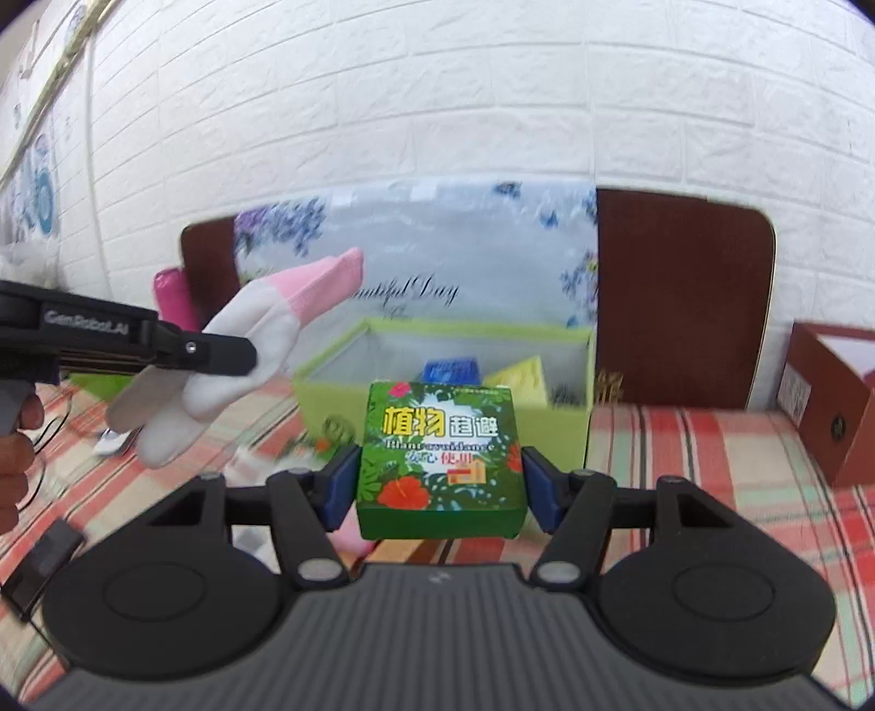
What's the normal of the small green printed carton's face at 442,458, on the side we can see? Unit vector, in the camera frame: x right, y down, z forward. x=0.05, y=-0.73, z=-0.68
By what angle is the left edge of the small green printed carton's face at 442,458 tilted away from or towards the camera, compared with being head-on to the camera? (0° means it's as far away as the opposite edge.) towards by 4 degrees
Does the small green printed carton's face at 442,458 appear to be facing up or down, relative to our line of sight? up
